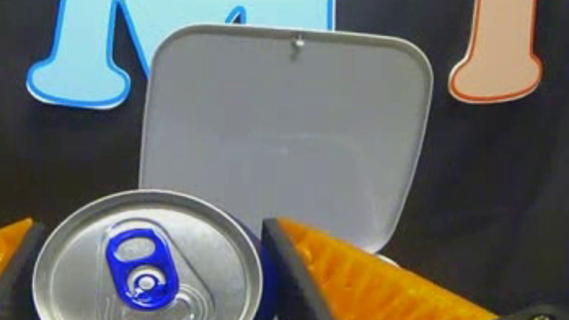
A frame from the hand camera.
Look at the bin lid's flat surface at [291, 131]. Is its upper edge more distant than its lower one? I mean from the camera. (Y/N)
N

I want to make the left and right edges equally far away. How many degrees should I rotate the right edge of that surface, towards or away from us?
Turn it 4° towards us

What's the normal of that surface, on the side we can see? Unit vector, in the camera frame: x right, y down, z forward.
x=0.05, y=0.36, z=-0.93

